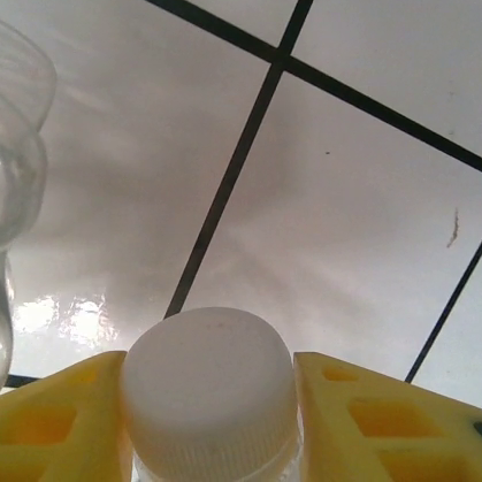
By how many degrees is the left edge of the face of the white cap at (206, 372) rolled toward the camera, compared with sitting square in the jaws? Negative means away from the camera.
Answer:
0
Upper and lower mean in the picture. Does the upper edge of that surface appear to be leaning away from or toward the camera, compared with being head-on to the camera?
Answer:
away
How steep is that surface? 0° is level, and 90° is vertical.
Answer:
76 degrees
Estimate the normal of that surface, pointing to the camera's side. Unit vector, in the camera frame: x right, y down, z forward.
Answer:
(0.02, -0.78, -0.63)
